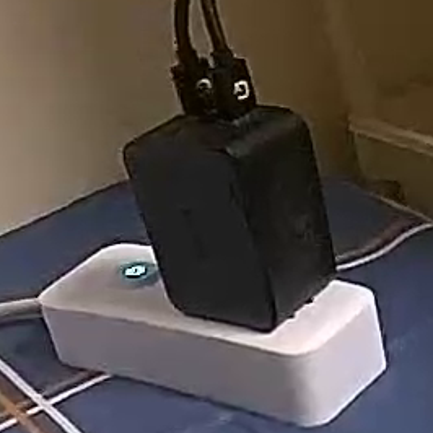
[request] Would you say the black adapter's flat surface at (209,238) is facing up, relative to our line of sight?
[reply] no
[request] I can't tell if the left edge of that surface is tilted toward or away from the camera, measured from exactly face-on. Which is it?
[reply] away
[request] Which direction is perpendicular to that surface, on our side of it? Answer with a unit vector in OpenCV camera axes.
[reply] x=-0.53, y=0.45, z=-0.72
